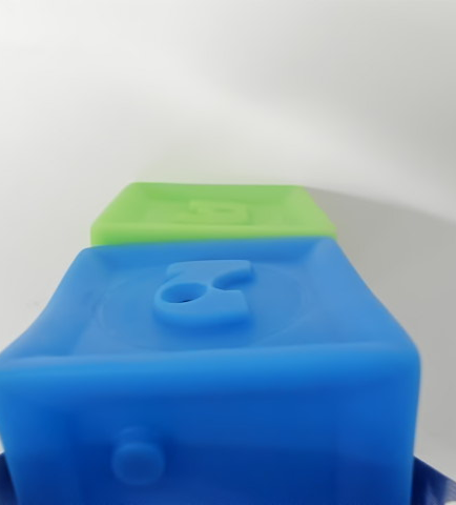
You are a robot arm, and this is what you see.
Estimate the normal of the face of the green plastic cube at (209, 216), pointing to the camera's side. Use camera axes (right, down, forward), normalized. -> x=0.02, y=-0.96, z=-0.30
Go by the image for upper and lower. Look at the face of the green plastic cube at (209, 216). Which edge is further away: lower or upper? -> Upper.
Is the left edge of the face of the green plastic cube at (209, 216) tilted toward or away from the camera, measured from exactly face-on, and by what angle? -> 4° toward.
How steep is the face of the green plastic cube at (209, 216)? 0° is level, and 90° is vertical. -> 89°.
